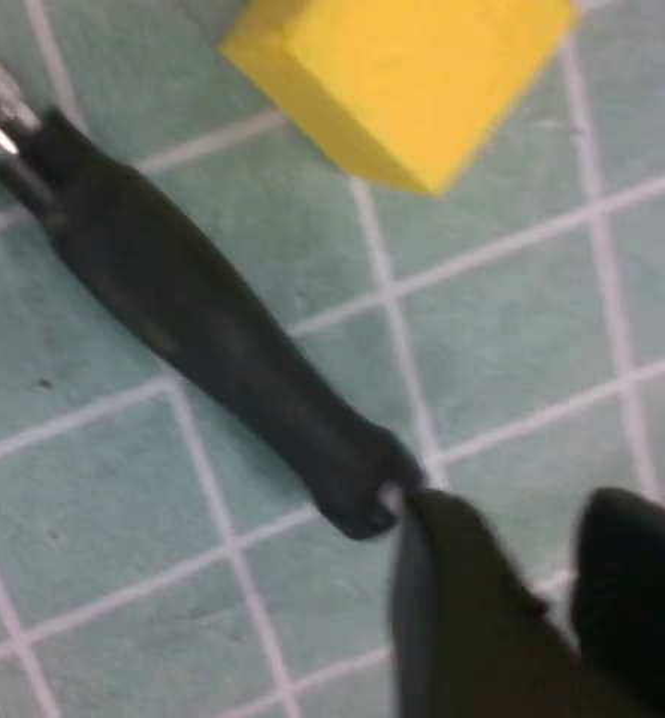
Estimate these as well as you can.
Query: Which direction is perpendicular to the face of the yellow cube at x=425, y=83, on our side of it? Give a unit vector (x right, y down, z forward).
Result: (0.36, 0.25, -0.90)
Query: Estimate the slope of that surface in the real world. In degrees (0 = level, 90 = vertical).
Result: 1°
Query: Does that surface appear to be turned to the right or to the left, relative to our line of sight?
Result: right
